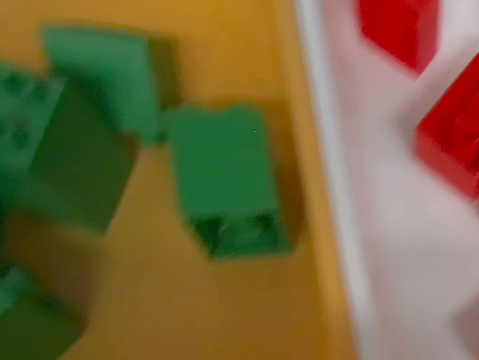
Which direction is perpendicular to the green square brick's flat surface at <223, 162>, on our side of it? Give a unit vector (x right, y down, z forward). x=-0.22, y=-0.53, z=-0.82
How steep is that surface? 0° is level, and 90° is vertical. 1 degree.
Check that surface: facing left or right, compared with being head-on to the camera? Left.
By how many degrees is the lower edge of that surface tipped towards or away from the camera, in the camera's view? Towards by 35 degrees.
